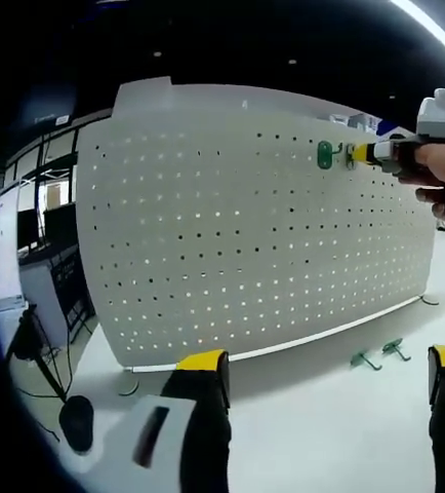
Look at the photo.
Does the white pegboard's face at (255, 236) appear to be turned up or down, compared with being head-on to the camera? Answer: down
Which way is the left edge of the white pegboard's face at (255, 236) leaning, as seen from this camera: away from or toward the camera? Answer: toward
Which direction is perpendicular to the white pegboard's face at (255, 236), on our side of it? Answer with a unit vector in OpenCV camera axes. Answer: (0.09, 0.22, -0.97)
